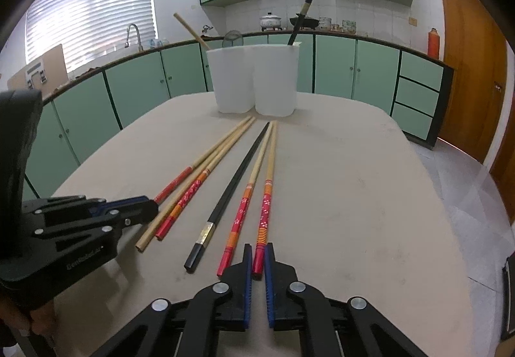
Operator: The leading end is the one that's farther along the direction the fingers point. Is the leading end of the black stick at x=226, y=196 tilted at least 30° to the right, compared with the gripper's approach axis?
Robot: No.
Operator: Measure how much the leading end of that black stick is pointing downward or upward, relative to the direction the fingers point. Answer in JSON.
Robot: {"direction": "up", "degrees": 29}
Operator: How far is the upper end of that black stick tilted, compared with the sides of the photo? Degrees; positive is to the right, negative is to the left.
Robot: 29
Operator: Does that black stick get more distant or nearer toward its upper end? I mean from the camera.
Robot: More distant.
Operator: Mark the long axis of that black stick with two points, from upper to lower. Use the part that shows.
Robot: x=269, y=122 and x=187, y=272
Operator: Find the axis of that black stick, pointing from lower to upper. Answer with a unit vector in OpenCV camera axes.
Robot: [0.26, -0.60, 0.76]
